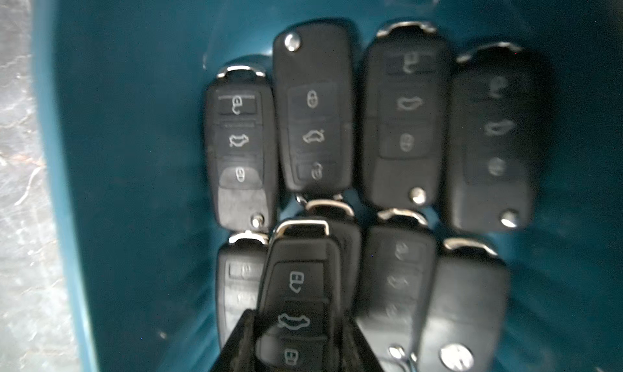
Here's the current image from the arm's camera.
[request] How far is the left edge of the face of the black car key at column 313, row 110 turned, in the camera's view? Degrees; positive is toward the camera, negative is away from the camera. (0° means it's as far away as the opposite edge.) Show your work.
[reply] Normal (right, down, forward): (-0.07, 0.19, -0.98)
Result: -4
